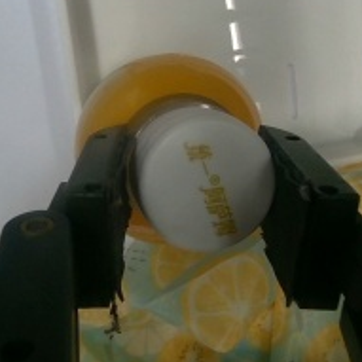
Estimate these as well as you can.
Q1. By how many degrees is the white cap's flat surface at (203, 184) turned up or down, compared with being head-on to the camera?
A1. 9 degrees down

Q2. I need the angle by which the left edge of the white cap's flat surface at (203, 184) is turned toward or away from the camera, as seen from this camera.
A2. 11 degrees toward

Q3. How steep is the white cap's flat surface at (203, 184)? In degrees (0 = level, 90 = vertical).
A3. 6 degrees

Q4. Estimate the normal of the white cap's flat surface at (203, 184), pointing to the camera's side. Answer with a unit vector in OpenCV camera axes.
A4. (0.14, 0.15, -0.98)

